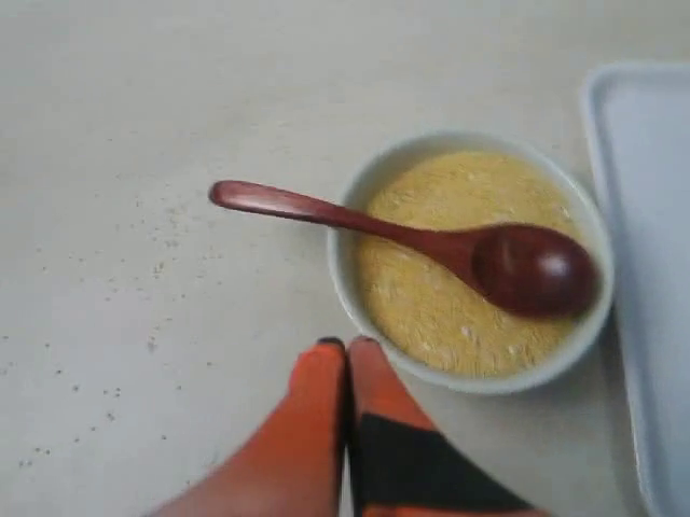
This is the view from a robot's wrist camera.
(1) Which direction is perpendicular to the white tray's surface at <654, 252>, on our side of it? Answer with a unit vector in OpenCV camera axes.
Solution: [-0.03, -0.36, -0.93]
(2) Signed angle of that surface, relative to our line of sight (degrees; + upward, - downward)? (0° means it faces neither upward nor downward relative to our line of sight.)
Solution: 25
